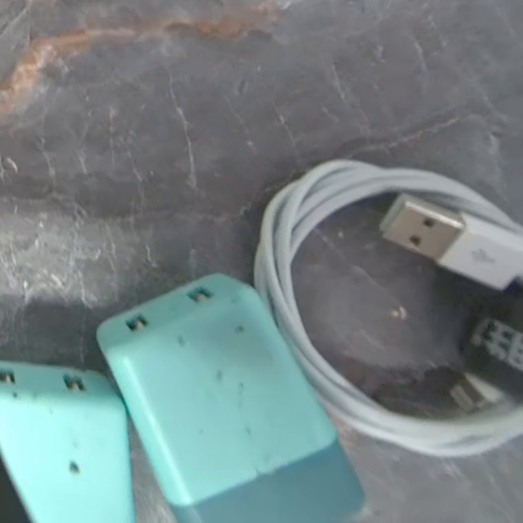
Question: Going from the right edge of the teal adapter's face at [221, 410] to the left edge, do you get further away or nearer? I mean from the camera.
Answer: Nearer

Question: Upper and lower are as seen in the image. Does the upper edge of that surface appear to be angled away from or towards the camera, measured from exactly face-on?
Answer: Towards

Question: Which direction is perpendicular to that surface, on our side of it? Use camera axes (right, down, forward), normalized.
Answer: [0.31, 0.07, -0.95]

